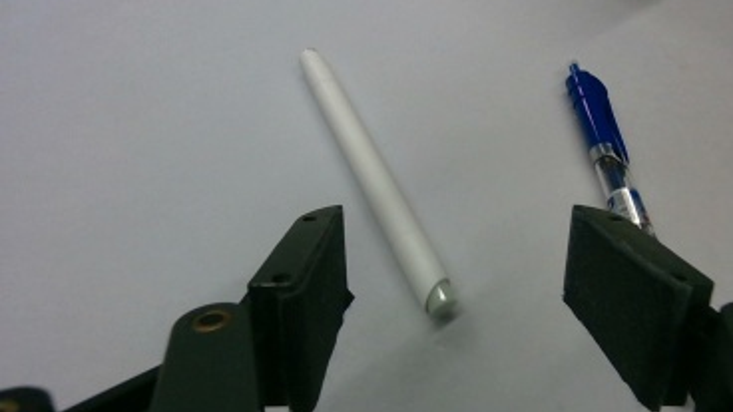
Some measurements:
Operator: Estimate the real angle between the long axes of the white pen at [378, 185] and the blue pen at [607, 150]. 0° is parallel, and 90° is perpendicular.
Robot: 24°
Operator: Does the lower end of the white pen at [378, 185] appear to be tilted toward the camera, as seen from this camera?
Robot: yes
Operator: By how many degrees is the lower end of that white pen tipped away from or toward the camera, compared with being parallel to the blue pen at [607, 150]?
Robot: 1° toward
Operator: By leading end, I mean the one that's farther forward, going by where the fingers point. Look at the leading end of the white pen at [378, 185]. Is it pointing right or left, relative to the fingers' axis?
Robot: left
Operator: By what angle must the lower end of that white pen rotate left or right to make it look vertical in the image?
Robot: turn it 28° left
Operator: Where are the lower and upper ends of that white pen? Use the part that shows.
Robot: [447, 312] and [306, 50]
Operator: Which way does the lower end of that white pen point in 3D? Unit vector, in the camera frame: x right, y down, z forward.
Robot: x=0.36, y=0.73, z=-0.57
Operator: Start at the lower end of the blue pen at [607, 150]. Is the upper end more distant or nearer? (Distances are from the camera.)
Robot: more distant
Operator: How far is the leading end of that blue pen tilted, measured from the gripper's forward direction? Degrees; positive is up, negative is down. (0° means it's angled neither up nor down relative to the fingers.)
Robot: 39
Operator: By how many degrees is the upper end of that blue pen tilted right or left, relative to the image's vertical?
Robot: 19° left
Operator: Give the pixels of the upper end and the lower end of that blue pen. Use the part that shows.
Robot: [576, 62] and [638, 238]
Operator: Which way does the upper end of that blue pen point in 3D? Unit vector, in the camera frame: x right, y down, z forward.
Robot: x=0.04, y=-0.83, z=0.55
